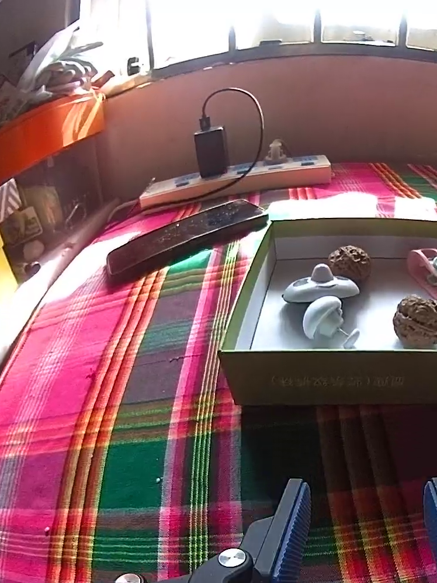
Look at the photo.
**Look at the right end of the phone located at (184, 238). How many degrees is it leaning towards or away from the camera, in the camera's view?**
away by 11°

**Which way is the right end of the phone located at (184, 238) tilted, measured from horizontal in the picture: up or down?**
up

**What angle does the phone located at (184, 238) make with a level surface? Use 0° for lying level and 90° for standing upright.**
1°

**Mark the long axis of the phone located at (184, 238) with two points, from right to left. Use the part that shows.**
(265, 207) and (106, 275)

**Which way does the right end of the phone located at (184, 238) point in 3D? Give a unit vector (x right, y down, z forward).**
x=0.89, y=-0.40, z=0.22

